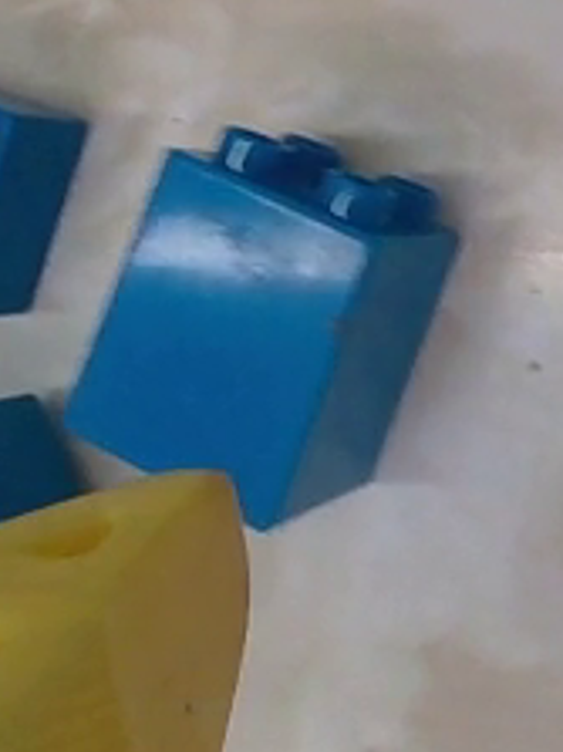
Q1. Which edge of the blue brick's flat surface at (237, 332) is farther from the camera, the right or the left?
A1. left

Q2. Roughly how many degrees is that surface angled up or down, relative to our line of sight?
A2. down by 6°

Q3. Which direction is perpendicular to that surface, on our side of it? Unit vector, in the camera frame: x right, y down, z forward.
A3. [-0.42, 0.12, -0.90]

